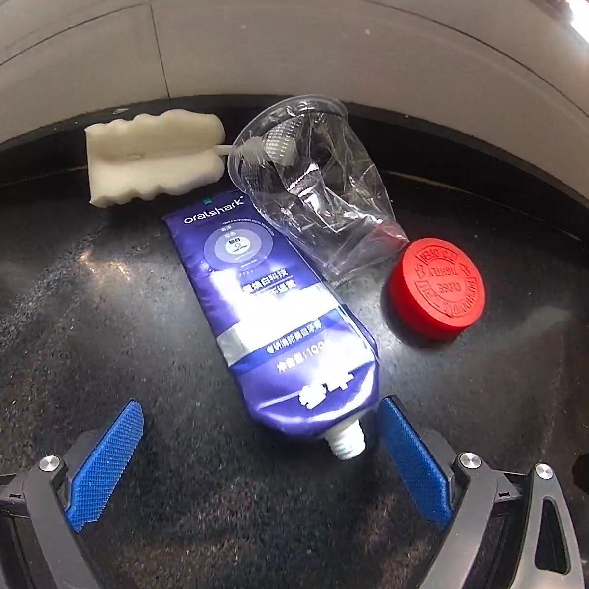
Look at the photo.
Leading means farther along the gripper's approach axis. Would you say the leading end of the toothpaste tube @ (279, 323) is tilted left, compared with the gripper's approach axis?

yes

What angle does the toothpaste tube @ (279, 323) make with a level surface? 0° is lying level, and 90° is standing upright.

8°

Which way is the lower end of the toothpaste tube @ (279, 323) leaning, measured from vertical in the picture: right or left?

right

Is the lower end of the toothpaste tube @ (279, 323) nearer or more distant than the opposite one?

nearer

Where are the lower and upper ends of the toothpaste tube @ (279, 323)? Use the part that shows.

(362, 450) and (193, 197)

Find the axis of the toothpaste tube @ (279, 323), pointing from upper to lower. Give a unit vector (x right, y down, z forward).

[0.53, 0.71, -0.47]

